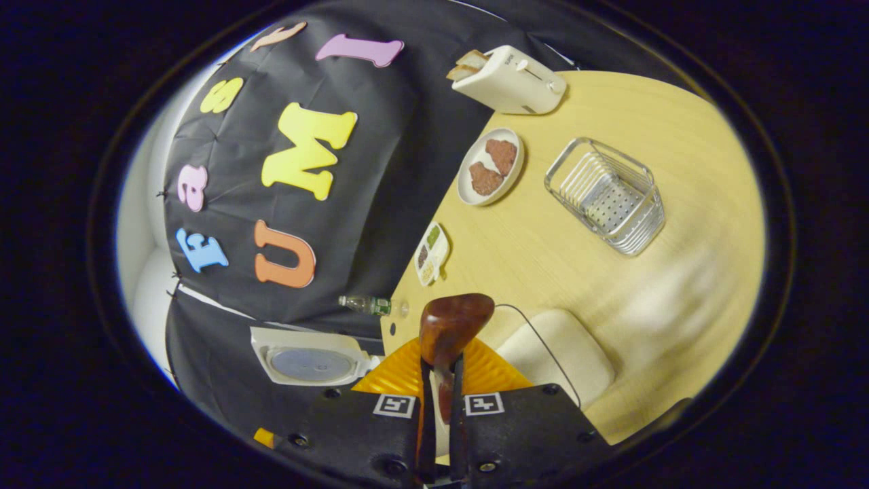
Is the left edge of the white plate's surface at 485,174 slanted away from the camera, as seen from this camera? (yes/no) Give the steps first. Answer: Normal (right, down, forward): x=-0.88, y=-0.19, z=-0.44
Result: yes
